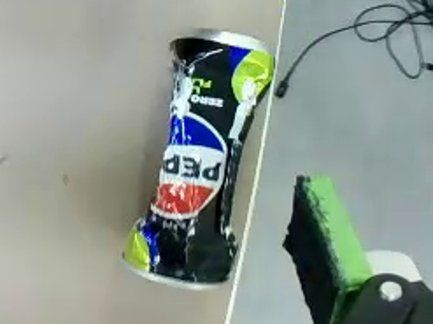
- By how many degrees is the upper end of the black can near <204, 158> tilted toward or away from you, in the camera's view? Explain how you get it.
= Ends: upper <229, 32>; lower <175, 283>
Axis, lower to upper (right, down, forward): [0.20, -0.98, -0.05]
Result: Toward me by 3 degrees.
